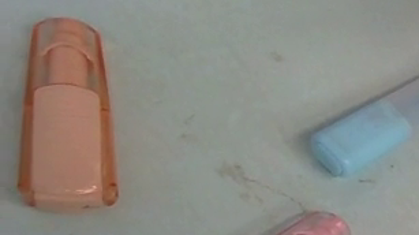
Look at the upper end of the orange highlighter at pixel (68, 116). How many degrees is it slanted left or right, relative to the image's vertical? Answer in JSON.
{"direction": "left", "degrees": 1}
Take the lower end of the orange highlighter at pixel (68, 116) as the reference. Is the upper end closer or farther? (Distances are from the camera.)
farther
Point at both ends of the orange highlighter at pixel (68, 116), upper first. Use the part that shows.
(65, 18) and (70, 211)
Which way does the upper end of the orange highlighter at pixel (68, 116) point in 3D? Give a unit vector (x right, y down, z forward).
x=-0.04, y=-0.78, z=0.62
